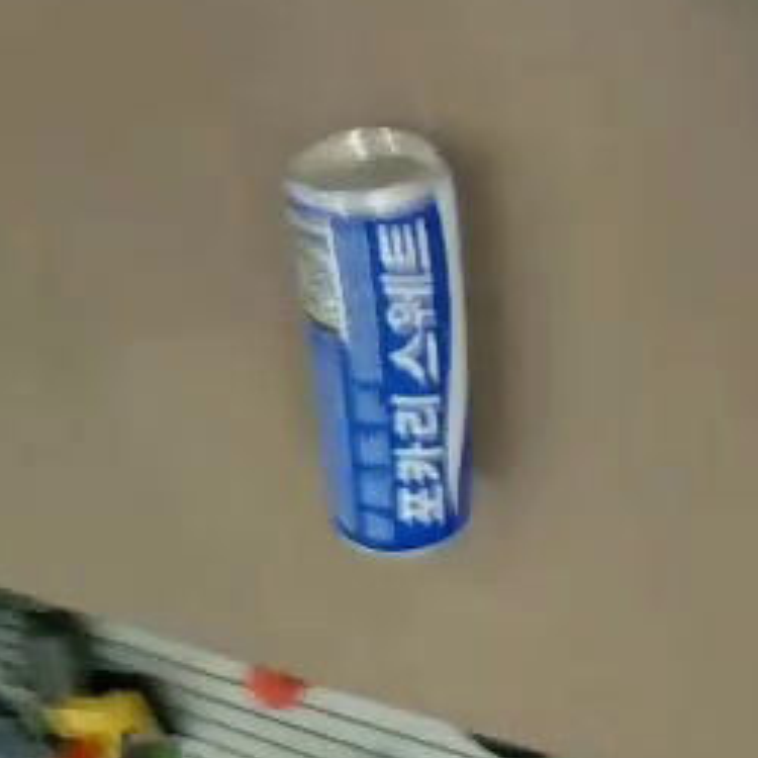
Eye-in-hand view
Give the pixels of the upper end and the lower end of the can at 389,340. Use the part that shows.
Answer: 361,128 and 403,554
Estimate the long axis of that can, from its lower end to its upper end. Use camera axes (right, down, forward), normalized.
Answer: [-0.08, -0.86, -0.51]
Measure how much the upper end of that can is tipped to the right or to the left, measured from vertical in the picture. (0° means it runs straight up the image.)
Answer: 6 degrees left
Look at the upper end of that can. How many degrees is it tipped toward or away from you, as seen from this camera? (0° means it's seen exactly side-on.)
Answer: 30 degrees toward
